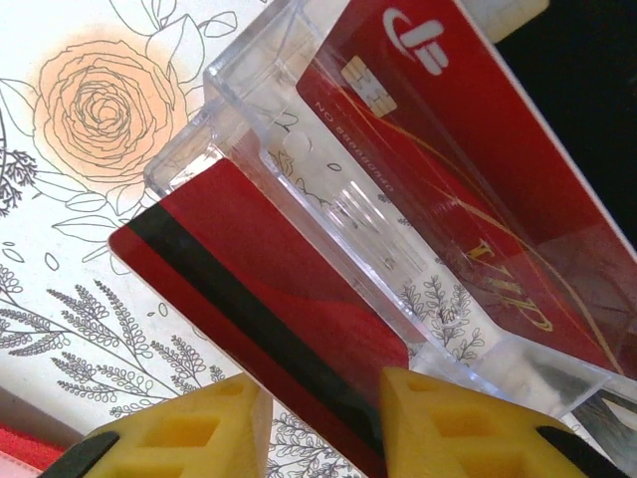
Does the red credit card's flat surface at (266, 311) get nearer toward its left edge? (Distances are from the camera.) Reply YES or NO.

YES

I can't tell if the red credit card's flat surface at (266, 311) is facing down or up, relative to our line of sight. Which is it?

Up.

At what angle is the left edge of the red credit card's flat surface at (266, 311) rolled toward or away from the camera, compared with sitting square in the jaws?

46 degrees toward.

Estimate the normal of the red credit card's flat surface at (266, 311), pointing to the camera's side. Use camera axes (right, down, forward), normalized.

[0.71, -0.56, -0.42]

